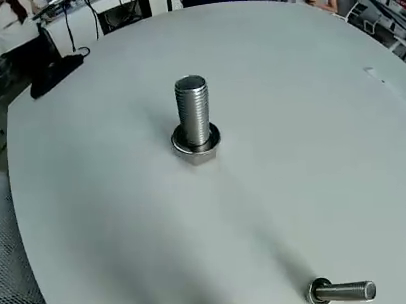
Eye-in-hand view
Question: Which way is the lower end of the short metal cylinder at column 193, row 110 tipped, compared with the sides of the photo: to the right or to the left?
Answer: Right.

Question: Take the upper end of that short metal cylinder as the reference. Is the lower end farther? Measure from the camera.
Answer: Yep.

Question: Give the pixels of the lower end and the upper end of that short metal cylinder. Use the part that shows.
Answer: column 198, row 146 and column 188, row 75

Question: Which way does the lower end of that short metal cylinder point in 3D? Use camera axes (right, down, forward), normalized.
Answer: [0.07, 0.66, 0.75]

